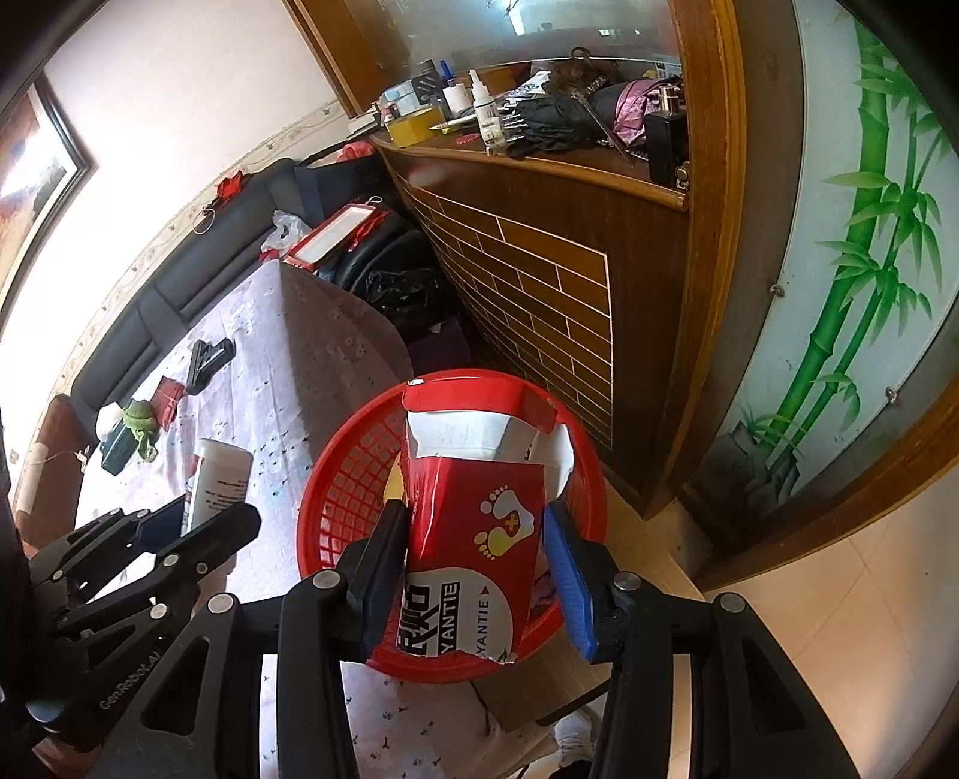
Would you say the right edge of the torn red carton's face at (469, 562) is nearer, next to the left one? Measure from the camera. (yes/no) no
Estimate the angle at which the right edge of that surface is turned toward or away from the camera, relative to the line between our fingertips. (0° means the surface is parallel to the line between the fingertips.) away by 23°
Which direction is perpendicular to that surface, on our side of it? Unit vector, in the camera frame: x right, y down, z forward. [0.41, -0.16, -0.90]
